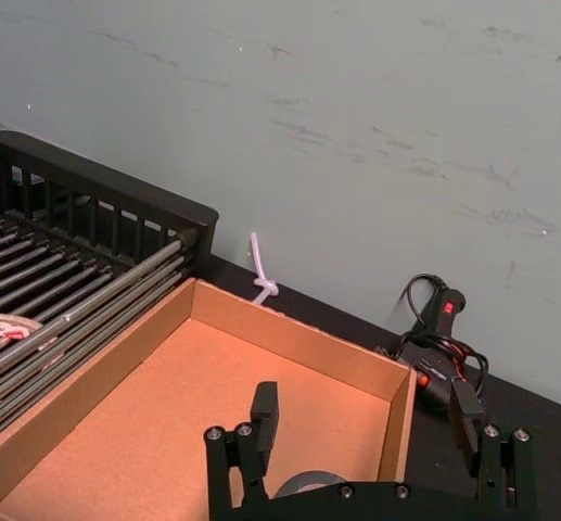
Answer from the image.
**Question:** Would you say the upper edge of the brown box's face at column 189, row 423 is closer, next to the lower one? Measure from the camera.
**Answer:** No.

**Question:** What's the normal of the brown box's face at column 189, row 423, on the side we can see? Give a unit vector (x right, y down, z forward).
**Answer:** x=0.22, y=-0.84, z=-0.50

